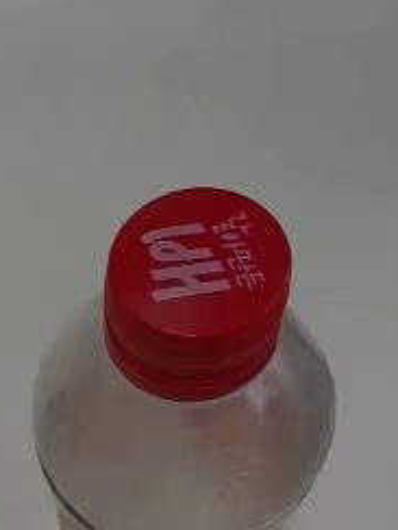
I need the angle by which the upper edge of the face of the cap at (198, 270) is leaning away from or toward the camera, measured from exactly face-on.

30° away

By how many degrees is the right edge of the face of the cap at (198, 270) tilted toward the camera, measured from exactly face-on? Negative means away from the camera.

-4

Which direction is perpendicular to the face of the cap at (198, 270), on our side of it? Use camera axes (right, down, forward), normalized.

[0.05, -0.51, -0.86]

